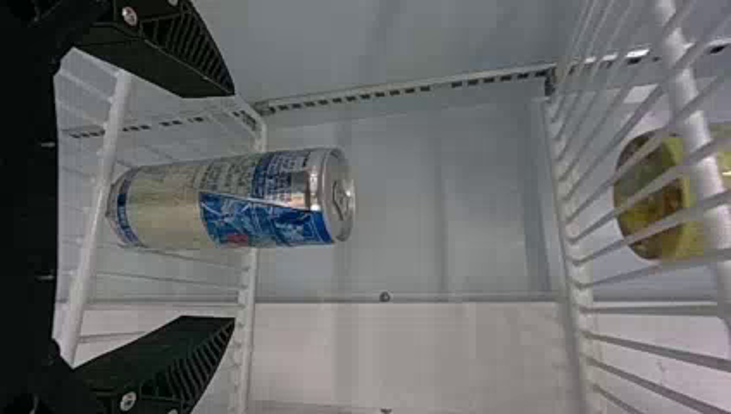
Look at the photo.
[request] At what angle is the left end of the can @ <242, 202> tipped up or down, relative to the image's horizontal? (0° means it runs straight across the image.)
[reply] 3° down
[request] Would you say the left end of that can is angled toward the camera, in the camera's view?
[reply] No
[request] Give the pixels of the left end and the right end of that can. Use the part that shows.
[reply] <107, 208> and <354, 196>
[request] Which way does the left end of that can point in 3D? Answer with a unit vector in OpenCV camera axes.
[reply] [-0.97, 0.04, 0.24]
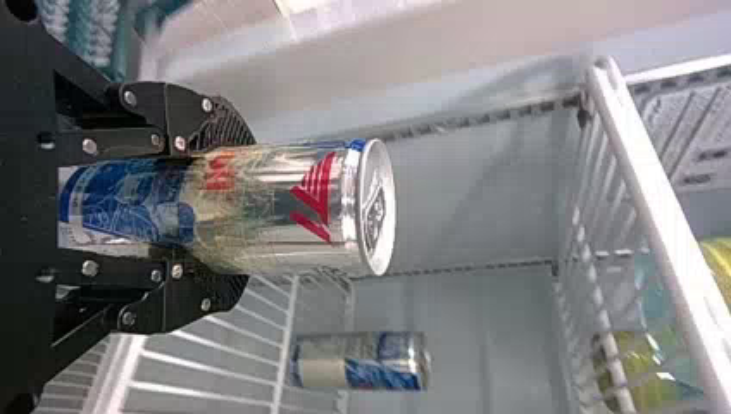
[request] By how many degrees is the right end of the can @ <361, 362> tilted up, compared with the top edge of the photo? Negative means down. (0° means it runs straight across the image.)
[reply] -1
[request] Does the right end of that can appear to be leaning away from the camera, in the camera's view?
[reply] No
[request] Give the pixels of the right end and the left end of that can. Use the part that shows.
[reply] <430, 363> and <291, 361>
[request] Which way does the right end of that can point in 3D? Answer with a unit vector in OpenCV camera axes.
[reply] [0.94, -0.12, -0.32]
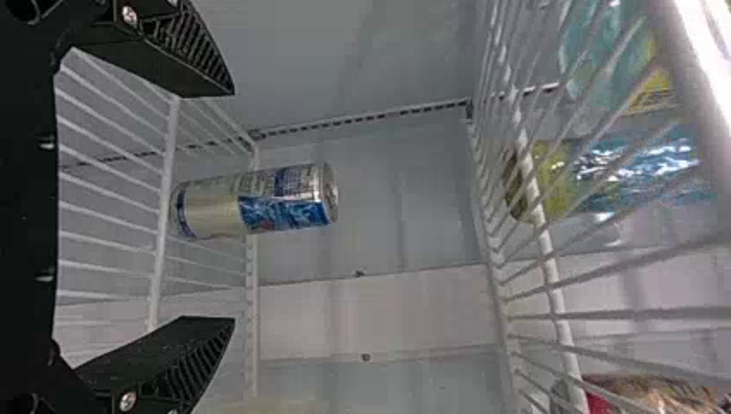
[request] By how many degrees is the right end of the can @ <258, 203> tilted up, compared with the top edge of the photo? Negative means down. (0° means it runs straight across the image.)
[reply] 6
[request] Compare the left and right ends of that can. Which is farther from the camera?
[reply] Left
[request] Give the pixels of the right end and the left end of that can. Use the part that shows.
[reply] <337, 195> and <169, 212>
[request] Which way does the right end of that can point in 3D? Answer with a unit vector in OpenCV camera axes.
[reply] [0.98, -0.09, -0.15]
